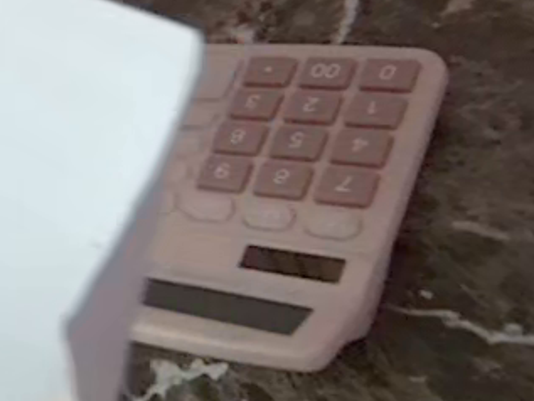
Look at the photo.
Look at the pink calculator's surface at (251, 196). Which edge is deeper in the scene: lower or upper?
The upper edge
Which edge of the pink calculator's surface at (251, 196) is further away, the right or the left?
The left edge
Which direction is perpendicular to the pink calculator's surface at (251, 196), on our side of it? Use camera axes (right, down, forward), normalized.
x=-0.26, y=-0.62, z=-0.74
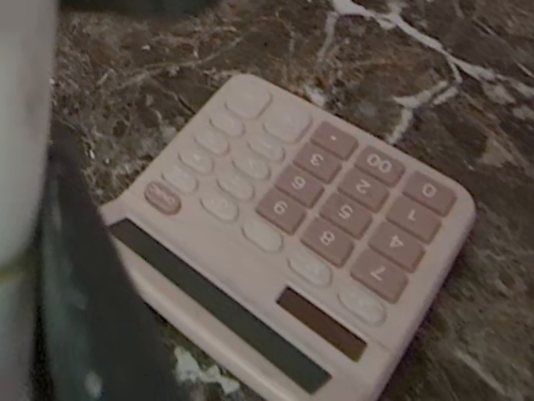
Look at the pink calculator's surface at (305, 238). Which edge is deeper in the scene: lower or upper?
The upper edge
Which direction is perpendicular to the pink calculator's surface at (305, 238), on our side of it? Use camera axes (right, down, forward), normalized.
x=0.03, y=-0.68, z=-0.73
